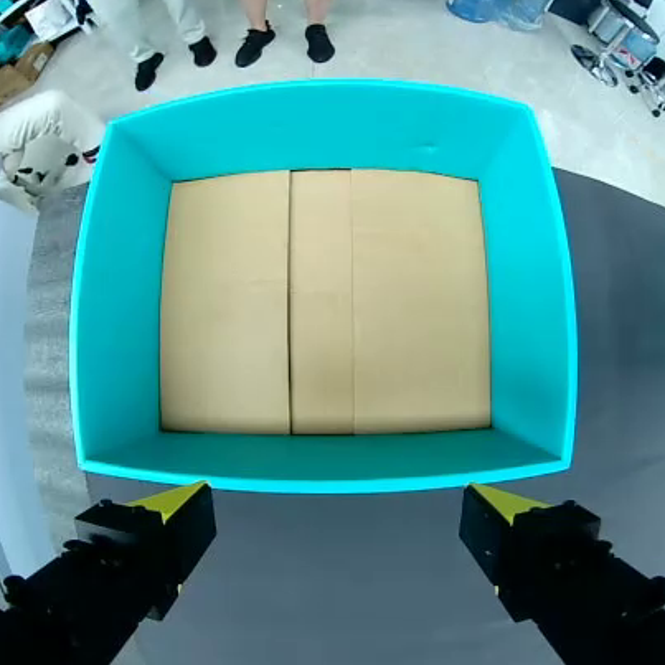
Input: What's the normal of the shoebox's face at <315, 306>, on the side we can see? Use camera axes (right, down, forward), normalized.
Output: (0.00, -0.07, -1.00)
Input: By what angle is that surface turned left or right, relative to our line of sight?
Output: 3° left.
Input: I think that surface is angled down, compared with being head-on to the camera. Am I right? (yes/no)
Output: No.
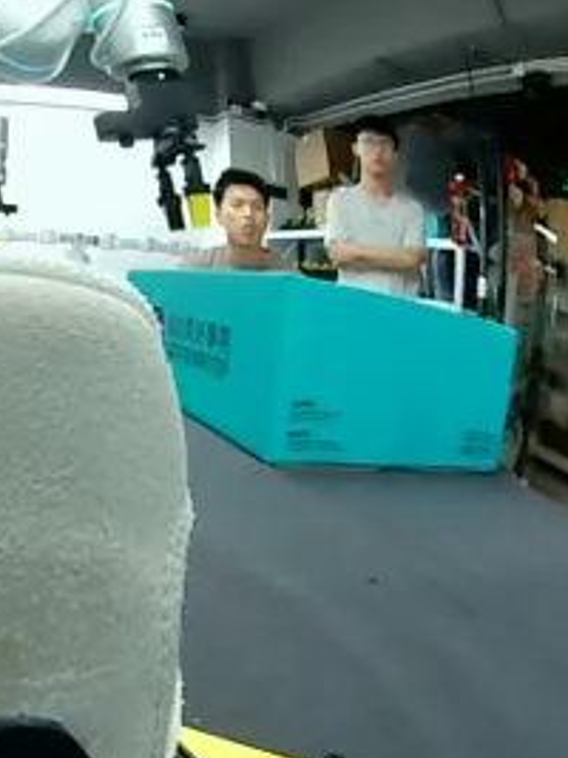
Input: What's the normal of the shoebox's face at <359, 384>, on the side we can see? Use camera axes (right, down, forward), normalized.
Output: (0.52, 0.20, -0.83)
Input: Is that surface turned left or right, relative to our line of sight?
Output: Right.
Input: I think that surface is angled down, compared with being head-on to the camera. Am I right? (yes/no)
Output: Yes.
